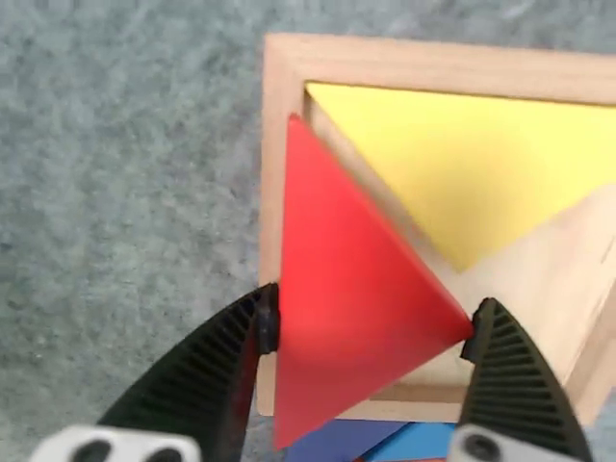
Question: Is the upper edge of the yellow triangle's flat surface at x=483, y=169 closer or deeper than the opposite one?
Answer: Closer

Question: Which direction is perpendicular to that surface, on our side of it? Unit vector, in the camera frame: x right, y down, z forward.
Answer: x=0.02, y=0.47, z=-0.88

